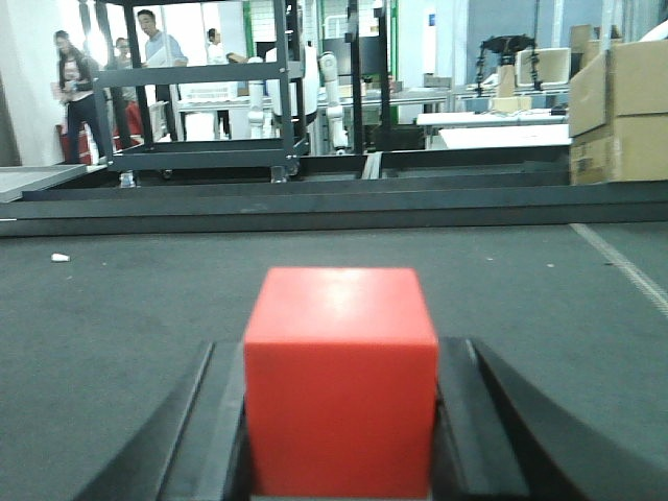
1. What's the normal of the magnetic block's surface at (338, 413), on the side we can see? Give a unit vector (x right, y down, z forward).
x=0.01, y=0.41, z=-0.91
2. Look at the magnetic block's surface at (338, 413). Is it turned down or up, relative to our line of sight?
down
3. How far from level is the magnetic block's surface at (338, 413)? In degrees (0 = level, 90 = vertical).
87°
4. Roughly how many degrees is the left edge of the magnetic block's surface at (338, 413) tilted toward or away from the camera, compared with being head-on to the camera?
1° toward
